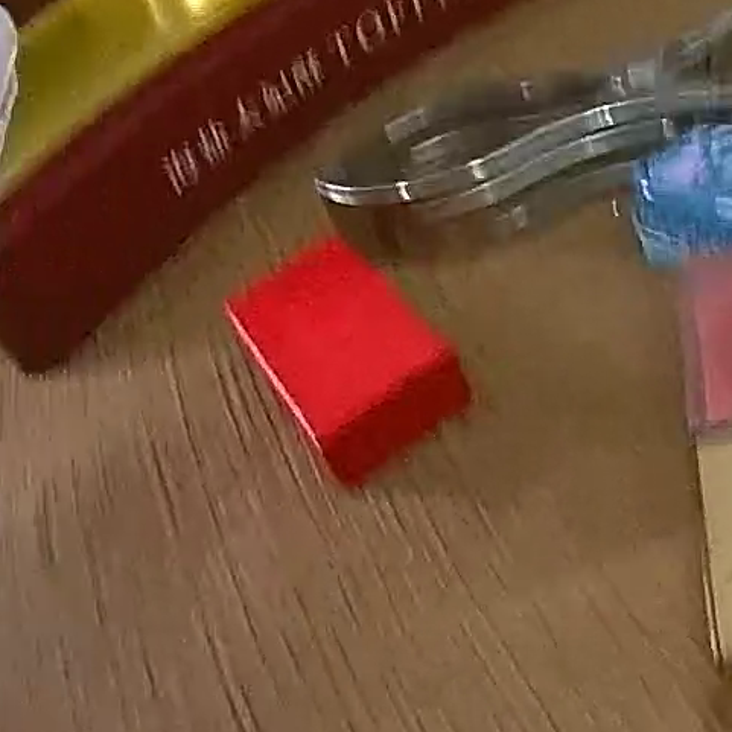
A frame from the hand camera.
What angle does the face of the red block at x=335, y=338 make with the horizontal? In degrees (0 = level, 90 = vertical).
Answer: 1°
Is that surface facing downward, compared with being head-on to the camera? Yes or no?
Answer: no
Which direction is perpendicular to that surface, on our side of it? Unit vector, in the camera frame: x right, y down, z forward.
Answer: (-0.38, -0.70, -0.61)
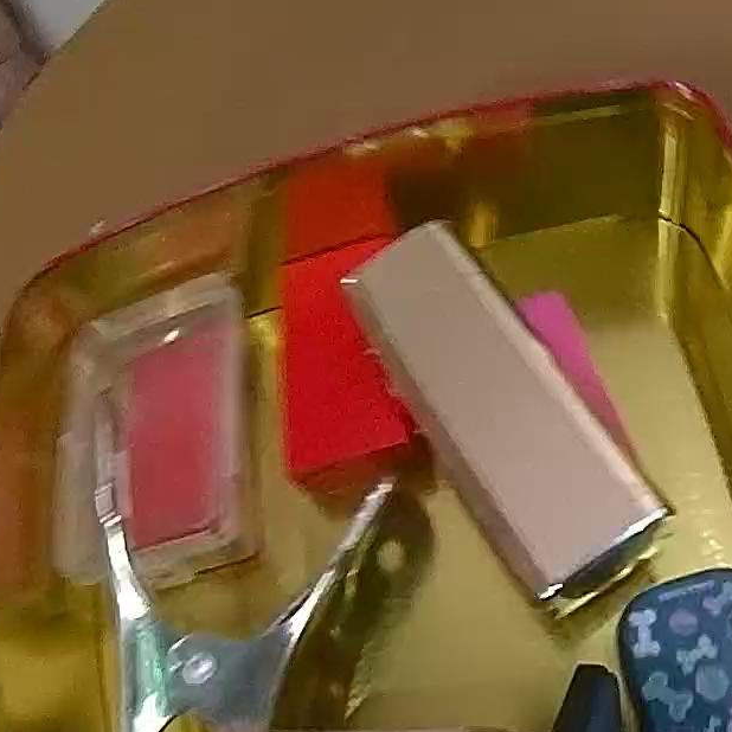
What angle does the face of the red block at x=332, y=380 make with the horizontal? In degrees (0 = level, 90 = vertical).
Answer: 2°
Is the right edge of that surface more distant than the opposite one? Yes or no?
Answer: no
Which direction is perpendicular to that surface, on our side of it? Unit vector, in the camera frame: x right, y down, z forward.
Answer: (-0.33, -0.47, -0.82)
